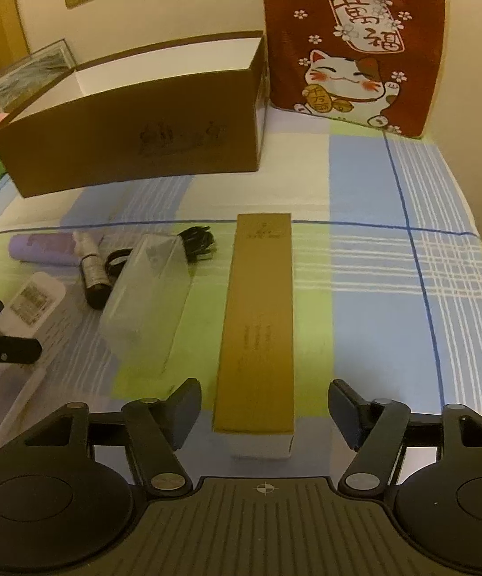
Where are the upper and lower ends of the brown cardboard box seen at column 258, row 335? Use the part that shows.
column 267, row 213 and column 250, row 457
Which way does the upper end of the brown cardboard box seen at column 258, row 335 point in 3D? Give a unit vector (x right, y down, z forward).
x=0.09, y=-0.79, z=0.61
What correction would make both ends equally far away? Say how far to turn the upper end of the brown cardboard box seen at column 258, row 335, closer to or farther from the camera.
turn it 34° closer to the camera
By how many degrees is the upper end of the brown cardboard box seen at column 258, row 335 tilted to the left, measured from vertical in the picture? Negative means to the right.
-4
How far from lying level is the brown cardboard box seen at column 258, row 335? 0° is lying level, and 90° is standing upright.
1°
